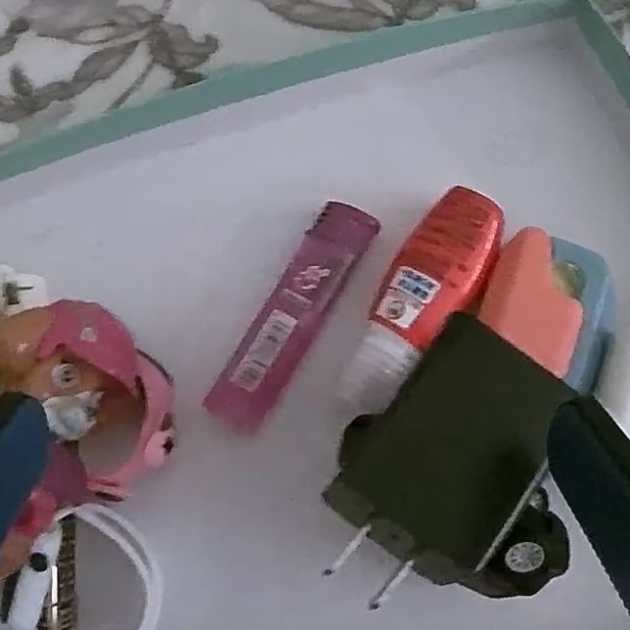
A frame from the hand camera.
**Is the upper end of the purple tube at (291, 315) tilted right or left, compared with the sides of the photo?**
Right.

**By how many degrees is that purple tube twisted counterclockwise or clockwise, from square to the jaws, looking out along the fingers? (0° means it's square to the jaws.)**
33° clockwise.

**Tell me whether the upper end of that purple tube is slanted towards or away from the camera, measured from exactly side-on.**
Away from the camera.

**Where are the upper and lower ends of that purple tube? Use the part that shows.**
(352, 204) and (228, 425)

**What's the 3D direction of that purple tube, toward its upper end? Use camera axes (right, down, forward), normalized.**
x=0.47, y=-0.87, z=0.16

